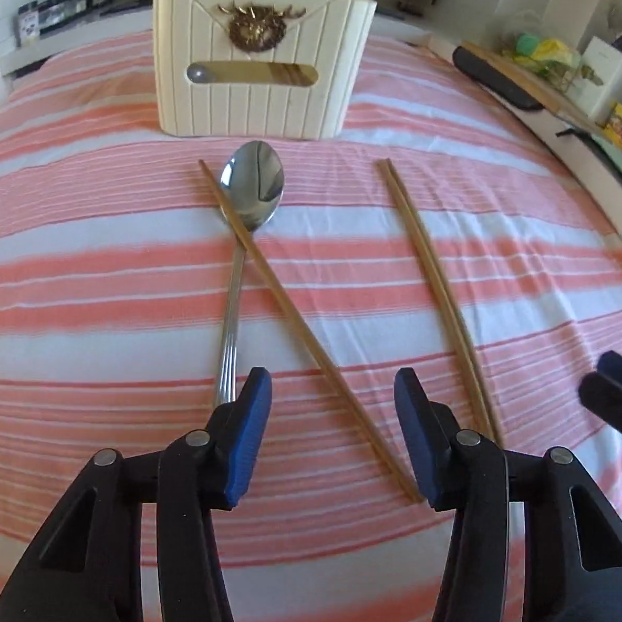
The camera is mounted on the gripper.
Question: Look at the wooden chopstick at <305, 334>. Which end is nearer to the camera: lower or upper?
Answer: The lower end.

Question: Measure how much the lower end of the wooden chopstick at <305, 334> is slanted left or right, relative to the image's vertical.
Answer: 33 degrees right.

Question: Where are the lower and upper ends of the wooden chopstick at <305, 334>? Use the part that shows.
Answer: <421, 500> and <199, 160>

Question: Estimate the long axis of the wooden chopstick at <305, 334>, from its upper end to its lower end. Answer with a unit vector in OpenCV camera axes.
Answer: (0.53, 0.79, -0.32)

